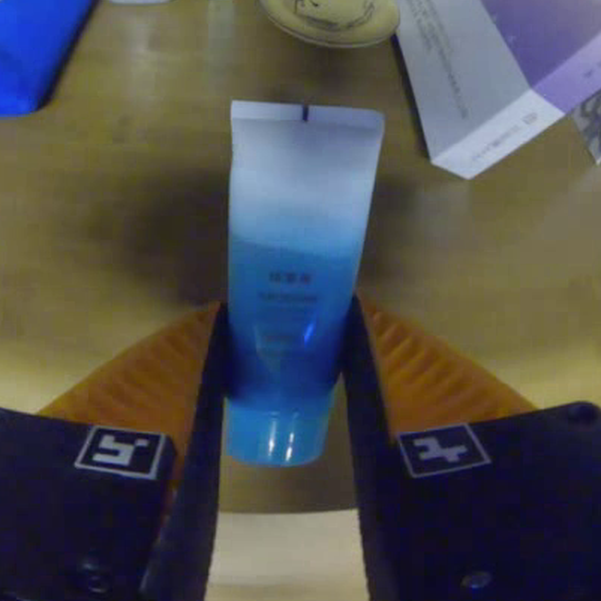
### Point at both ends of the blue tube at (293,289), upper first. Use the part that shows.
(314,105) and (270,467)

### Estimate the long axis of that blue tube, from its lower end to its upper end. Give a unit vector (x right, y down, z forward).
[0.10, -0.91, -0.41]

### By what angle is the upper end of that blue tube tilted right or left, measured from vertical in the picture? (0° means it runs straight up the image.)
Right by 7 degrees.

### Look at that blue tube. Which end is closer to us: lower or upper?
The upper end.

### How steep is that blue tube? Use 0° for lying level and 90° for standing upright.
40 degrees.

